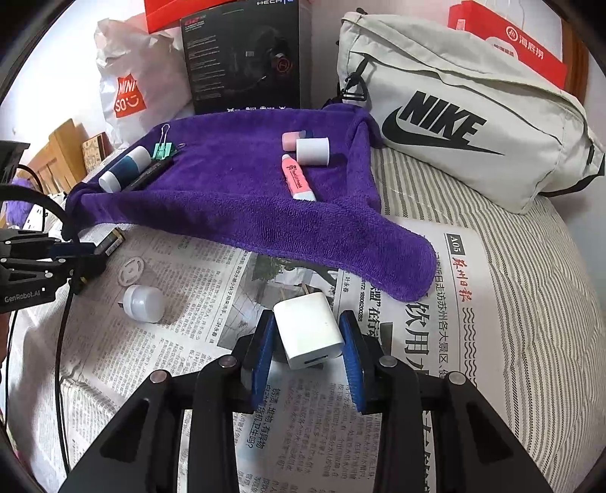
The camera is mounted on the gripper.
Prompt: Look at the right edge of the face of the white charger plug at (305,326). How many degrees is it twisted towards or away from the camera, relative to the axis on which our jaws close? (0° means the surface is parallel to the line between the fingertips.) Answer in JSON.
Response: {"direction": "towards", "degrees": 4}

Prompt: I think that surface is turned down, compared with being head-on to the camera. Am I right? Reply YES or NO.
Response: NO

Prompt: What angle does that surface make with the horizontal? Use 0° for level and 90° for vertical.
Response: 3°

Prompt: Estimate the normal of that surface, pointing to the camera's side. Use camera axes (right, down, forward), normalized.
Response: [-0.08, -0.64, -0.76]

